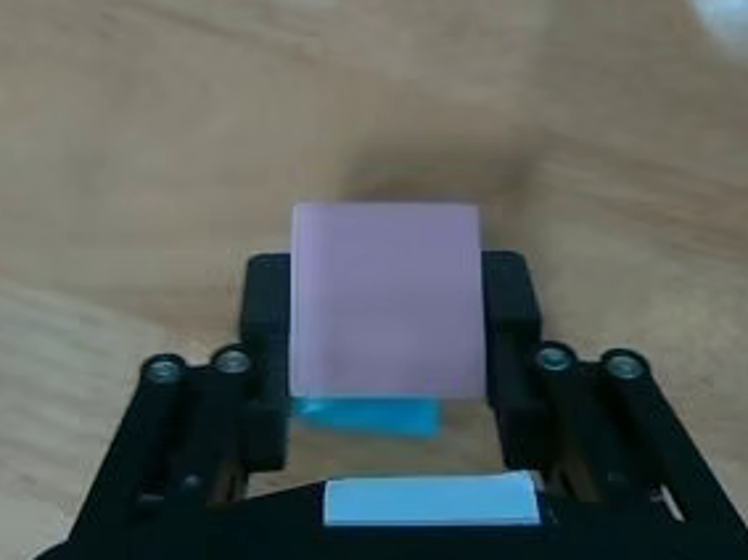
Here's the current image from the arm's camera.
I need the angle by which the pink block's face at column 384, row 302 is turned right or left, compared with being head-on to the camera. 2 degrees right
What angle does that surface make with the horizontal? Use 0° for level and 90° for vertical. 3 degrees
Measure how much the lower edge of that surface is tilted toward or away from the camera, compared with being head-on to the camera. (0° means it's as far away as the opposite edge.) 5 degrees toward
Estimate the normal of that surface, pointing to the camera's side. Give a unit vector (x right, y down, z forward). [0.03, -0.12, -0.99]
